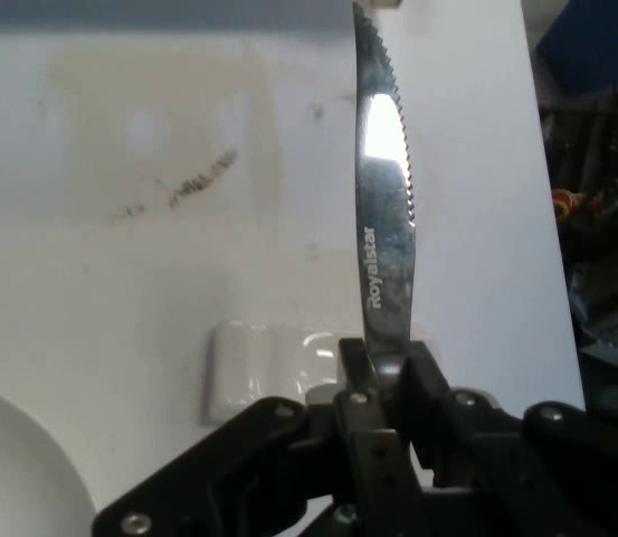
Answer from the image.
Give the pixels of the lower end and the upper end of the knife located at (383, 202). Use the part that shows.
(393, 393) and (374, 1)
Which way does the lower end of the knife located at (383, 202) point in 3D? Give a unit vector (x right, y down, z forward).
(0.03, 0.99, -0.15)
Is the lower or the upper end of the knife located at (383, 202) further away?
Upper
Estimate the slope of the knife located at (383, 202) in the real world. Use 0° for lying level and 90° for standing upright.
13°
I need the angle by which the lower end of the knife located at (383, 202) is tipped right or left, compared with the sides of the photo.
Right by 3°
